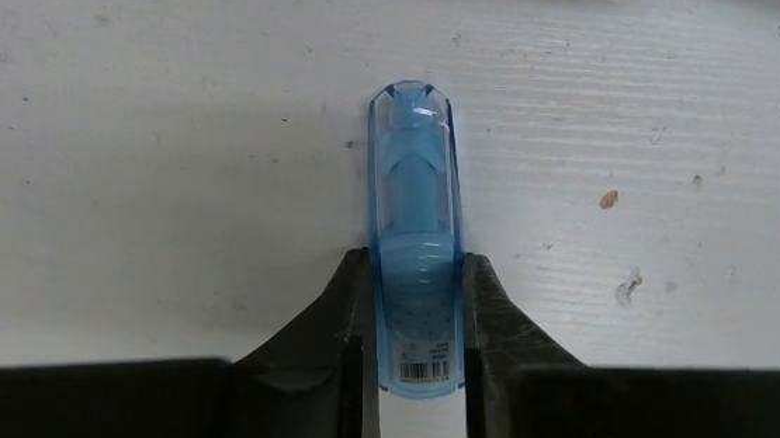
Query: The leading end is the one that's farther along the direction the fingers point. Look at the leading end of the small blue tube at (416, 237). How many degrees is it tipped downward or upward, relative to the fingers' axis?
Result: Upward by 42°
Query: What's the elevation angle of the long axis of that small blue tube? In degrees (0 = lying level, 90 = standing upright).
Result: 14°
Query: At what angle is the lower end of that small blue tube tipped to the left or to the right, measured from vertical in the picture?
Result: To the right by 3°
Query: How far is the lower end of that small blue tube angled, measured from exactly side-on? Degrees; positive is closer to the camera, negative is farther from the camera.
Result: -7
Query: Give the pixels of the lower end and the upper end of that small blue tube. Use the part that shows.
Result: (424, 399) and (409, 80)
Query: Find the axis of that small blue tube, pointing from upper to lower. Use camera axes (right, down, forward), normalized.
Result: (0.05, 1.00, 0.07)
